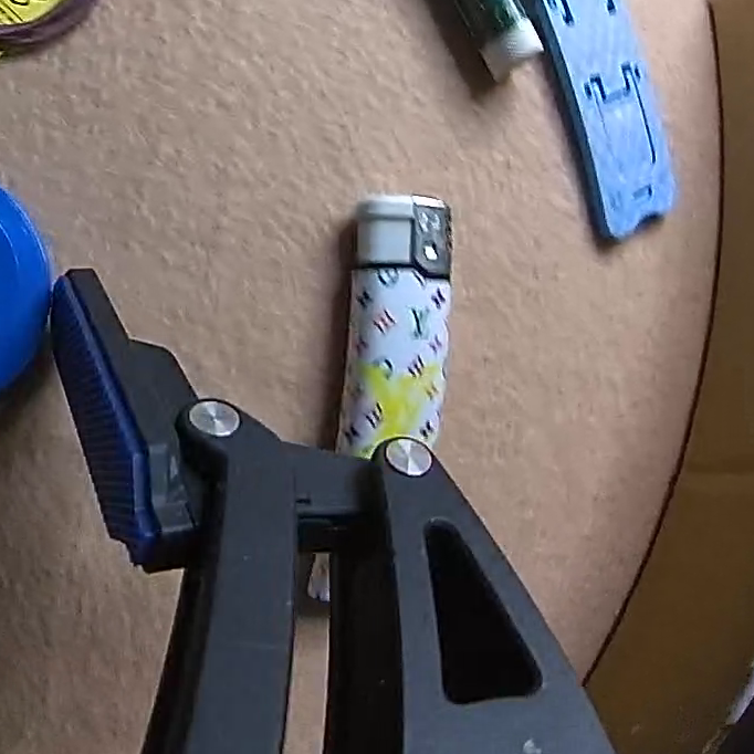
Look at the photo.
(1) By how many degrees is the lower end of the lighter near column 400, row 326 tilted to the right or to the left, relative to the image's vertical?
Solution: To the left by 4°.
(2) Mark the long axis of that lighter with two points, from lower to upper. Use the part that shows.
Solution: column 385, row 457 and column 403, row 193
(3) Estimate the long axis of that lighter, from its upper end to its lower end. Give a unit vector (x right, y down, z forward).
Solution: (-0.06, 1.00, 0.03)
